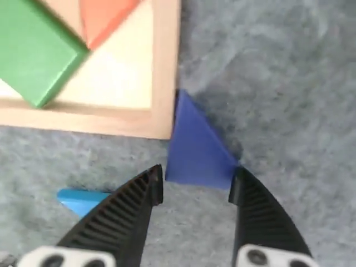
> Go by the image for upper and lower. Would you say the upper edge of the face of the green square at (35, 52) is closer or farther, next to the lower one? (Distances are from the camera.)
Closer
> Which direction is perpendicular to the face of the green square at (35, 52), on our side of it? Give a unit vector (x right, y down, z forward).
(-0.04, 0.44, -0.90)
